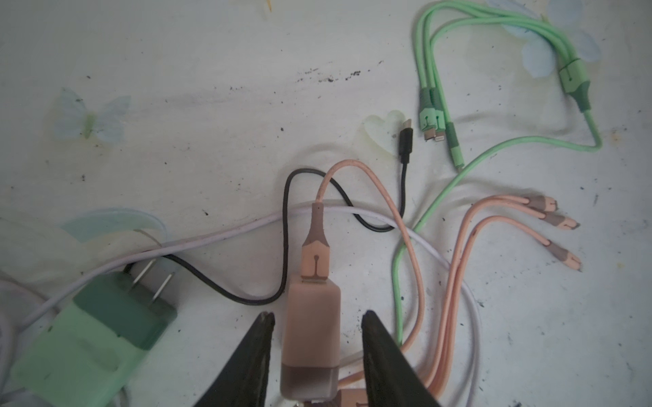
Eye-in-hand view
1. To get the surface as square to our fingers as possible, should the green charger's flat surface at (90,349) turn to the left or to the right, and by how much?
Turn it to the left by 16 degrees
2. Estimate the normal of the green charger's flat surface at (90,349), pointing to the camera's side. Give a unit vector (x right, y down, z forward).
(0.27, -0.17, -0.95)
